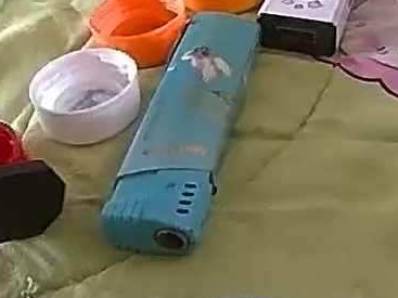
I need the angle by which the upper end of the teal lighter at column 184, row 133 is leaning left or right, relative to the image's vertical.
right by 21°
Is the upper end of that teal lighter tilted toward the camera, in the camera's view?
no
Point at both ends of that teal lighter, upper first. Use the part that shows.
column 233, row 11 and column 138, row 256
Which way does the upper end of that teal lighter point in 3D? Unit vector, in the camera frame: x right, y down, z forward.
[0.25, -0.70, 0.67]
